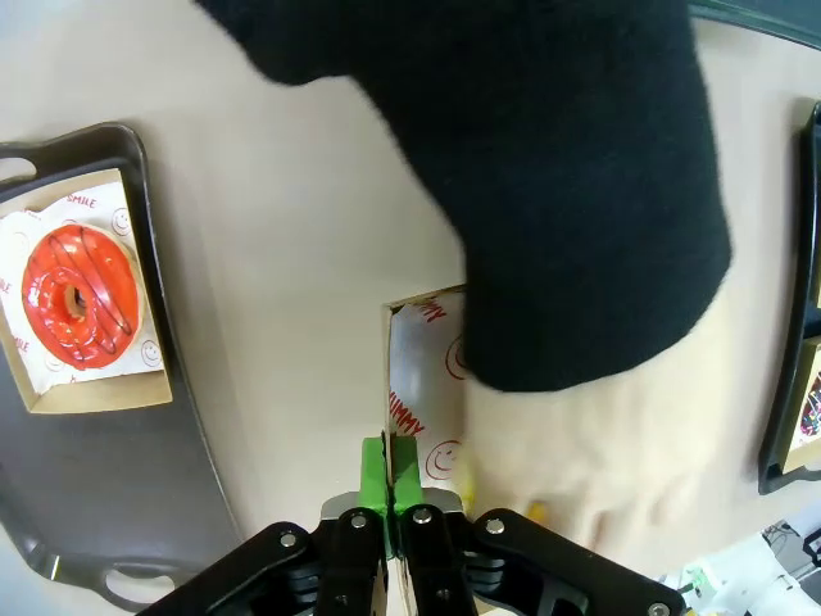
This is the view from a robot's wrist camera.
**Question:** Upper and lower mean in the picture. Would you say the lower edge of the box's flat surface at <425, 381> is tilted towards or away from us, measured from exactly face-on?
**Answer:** Away

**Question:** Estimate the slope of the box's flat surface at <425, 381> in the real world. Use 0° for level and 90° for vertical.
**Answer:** 29 degrees

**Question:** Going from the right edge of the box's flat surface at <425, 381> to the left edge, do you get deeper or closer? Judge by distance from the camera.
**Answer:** Closer

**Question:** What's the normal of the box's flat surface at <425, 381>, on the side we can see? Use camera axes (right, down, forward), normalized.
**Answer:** x=0.57, y=0.19, z=-0.80

